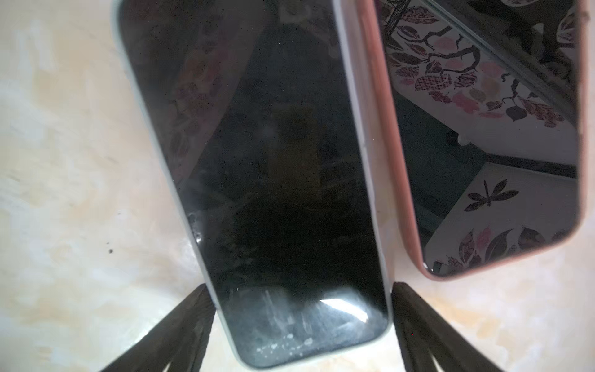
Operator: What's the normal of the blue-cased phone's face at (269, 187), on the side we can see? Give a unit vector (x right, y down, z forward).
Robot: x=0.03, y=0.25, z=-0.97
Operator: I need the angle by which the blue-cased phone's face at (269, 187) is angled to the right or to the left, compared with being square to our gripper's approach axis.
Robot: 3° right
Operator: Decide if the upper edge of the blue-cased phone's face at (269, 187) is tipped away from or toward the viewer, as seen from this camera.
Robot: toward
